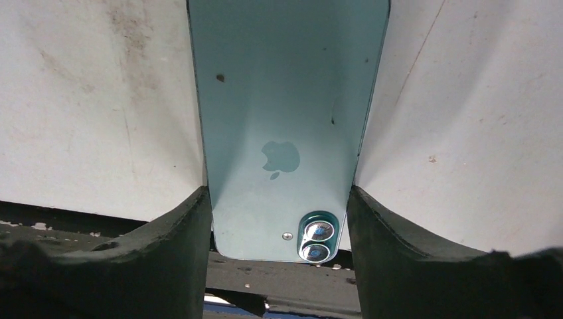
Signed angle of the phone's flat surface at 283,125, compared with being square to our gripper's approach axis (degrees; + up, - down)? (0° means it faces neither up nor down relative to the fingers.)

22

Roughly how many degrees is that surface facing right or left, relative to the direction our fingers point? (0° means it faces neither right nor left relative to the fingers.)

0°

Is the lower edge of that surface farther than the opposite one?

Yes

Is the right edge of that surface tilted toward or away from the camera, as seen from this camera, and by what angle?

0°

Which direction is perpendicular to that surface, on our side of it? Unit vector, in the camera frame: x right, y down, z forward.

(-0.01, 0.47, -0.88)

